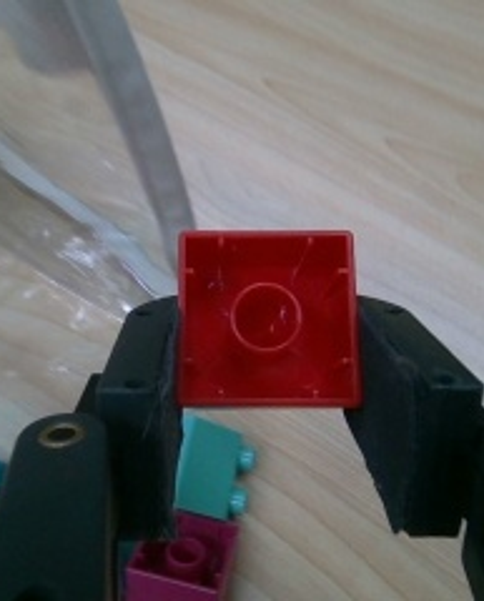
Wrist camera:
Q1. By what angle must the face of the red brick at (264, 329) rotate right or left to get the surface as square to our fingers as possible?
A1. Turn it 3 deg right.

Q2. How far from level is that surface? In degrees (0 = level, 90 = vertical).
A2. 13 deg.

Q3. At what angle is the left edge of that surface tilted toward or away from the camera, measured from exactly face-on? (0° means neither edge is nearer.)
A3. 3 deg toward the camera.

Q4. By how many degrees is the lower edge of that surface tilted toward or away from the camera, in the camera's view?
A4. 9 deg toward the camera.

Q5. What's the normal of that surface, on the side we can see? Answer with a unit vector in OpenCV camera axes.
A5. x=0.01, y=-0.21, z=-0.98

